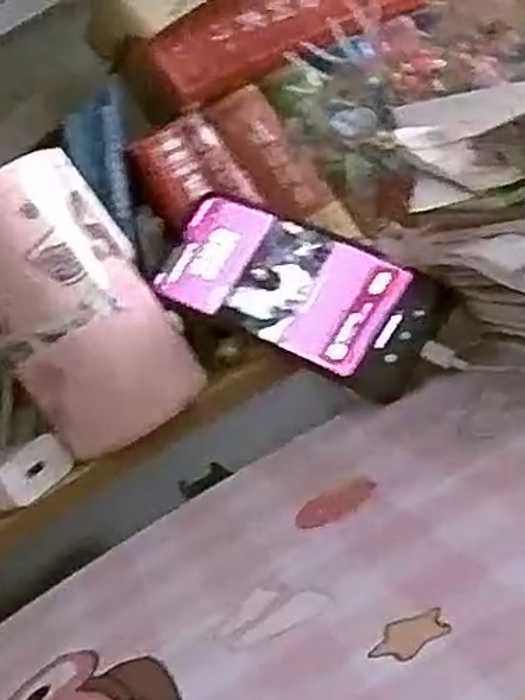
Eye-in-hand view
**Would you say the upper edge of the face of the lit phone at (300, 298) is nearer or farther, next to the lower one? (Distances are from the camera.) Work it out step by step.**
Normal (right, down, forward): x=-0.36, y=-0.34, z=-0.87
Result: farther

